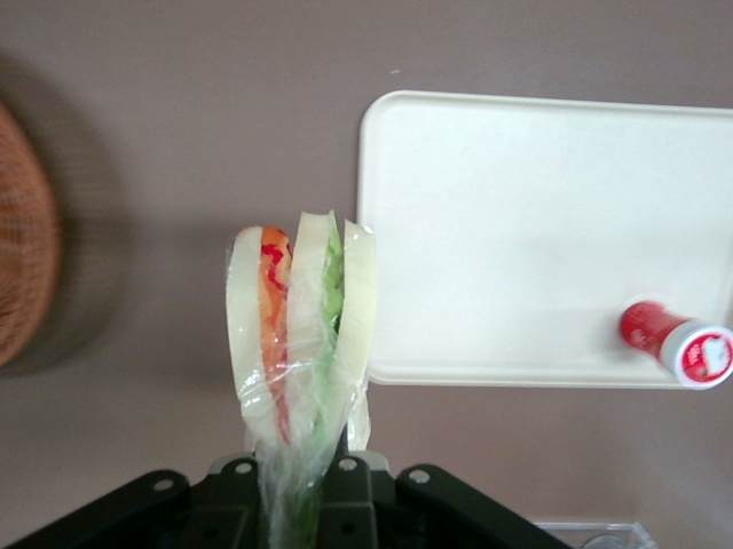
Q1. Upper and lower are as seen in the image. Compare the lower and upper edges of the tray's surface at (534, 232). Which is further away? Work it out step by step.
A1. Normal (right, down, forward): x=0.03, y=0.22, z=-0.97
Result: lower

